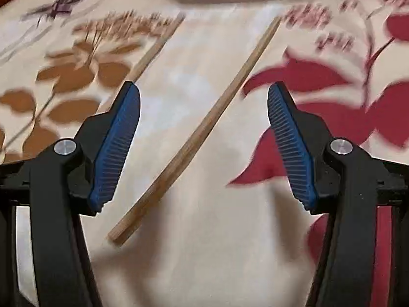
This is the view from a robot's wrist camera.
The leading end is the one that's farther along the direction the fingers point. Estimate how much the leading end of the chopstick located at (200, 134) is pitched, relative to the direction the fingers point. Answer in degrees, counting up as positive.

15

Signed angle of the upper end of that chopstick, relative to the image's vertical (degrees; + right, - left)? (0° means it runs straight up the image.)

37

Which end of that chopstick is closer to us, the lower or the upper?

The lower end

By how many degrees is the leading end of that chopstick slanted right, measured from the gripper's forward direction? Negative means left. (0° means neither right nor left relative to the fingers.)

30

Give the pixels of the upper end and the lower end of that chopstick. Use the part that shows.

(280, 17) and (112, 242)

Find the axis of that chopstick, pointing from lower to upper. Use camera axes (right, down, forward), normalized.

x=0.49, y=-0.73, z=0.48

